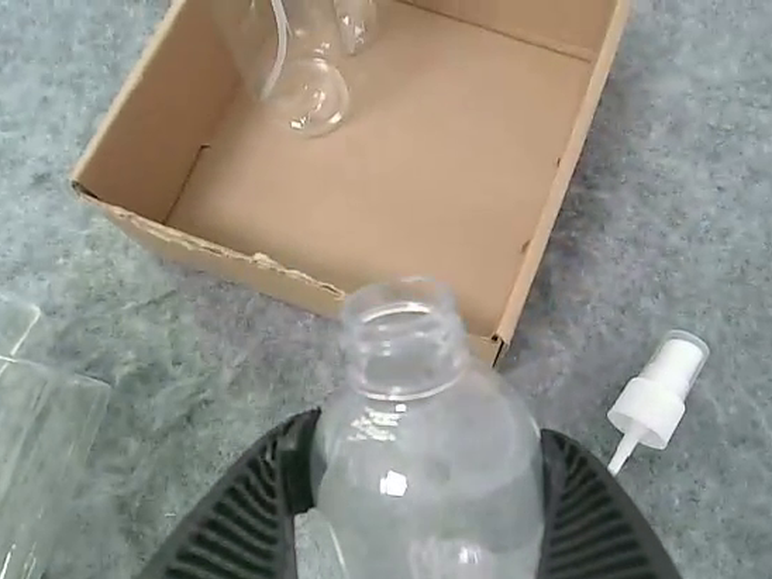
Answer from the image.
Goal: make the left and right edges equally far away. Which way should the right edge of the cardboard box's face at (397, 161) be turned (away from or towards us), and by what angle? turn it away from us by 7 degrees
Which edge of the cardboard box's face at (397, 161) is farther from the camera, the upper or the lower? upper
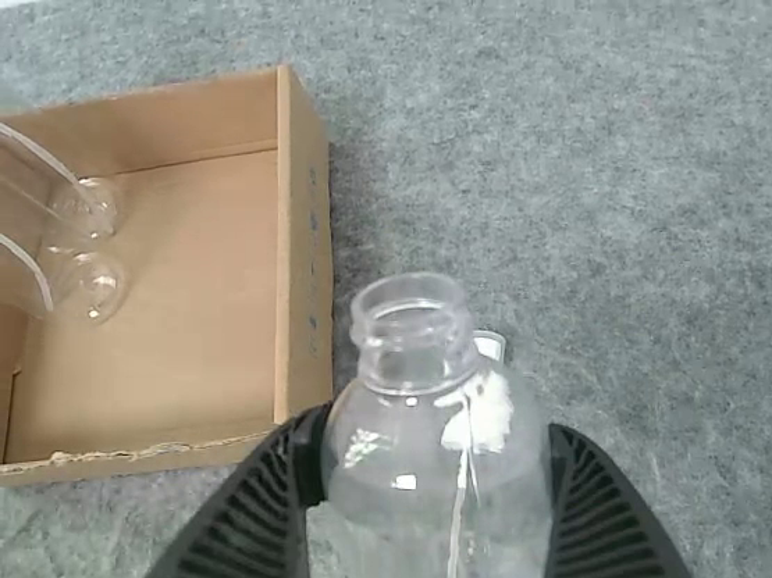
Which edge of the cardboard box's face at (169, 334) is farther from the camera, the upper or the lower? upper
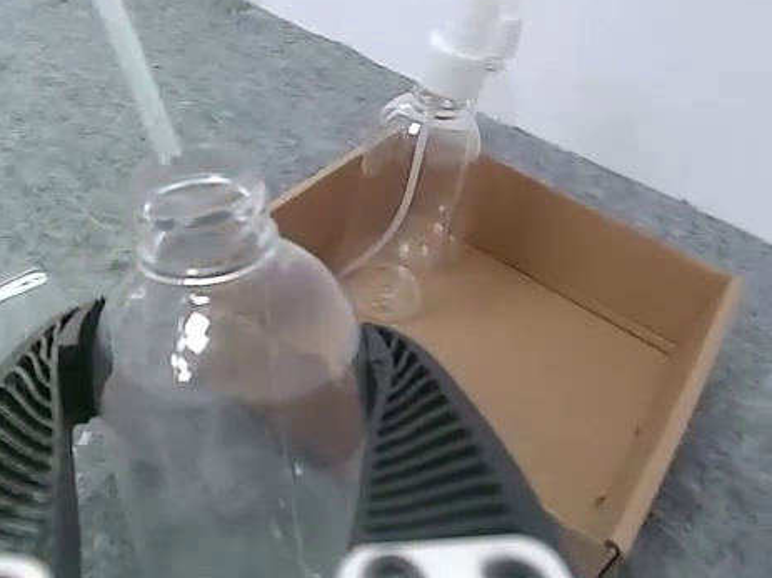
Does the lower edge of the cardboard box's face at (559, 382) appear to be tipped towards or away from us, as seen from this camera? towards
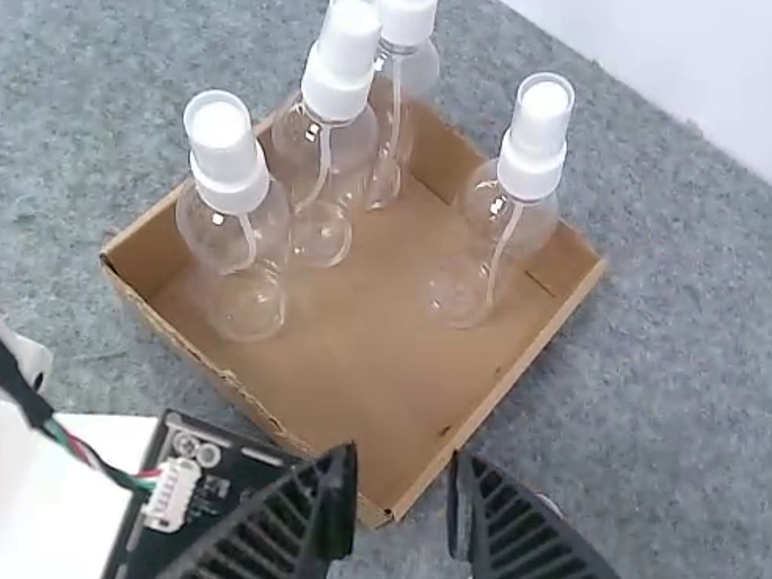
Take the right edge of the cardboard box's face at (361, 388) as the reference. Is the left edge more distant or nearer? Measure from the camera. nearer
